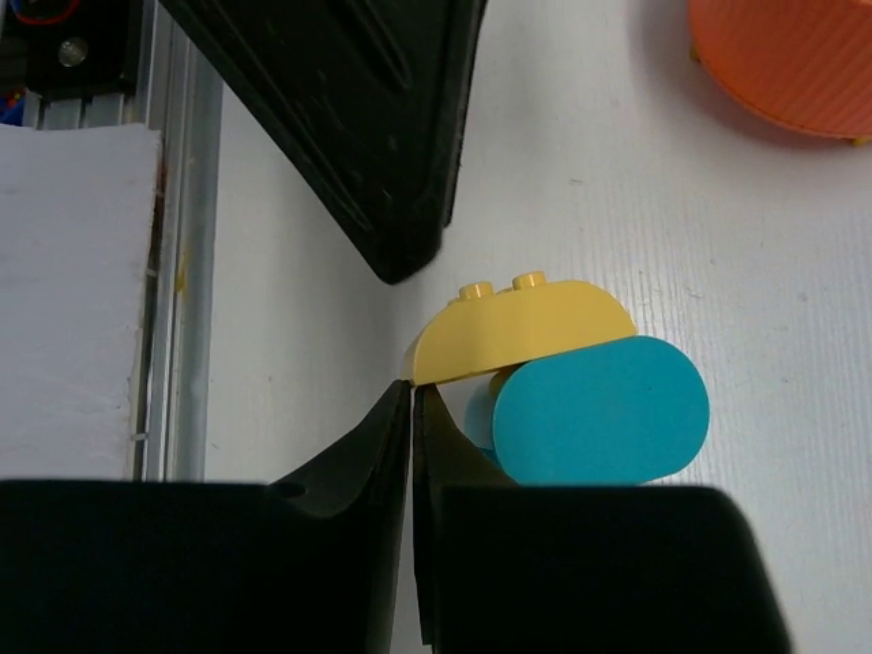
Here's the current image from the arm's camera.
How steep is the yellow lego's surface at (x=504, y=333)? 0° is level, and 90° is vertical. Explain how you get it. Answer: Normal (right, down, forward): [0.14, -0.17, -0.97]
Up: [-0.15, -0.18, -0.97]
Result: 17 deg
